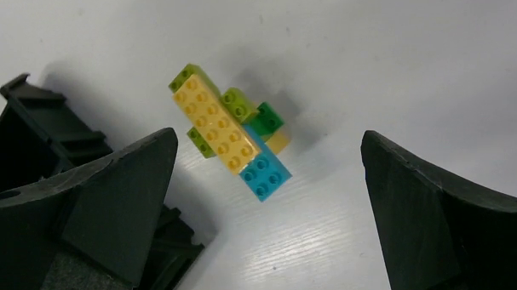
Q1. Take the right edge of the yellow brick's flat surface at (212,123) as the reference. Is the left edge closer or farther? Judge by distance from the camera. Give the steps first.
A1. Normal (right, down, forward): x=-0.37, y=0.05, z=-0.93
Result: Farther.

